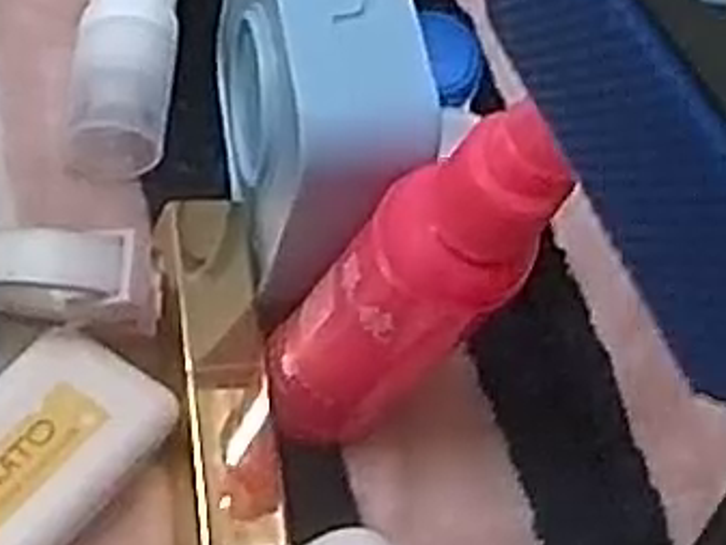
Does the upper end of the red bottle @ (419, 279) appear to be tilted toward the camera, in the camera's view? Yes.
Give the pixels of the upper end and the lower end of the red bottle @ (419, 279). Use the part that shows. (550, 118) and (278, 430)
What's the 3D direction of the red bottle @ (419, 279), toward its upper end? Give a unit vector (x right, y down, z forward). [0.42, -0.54, -0.73]
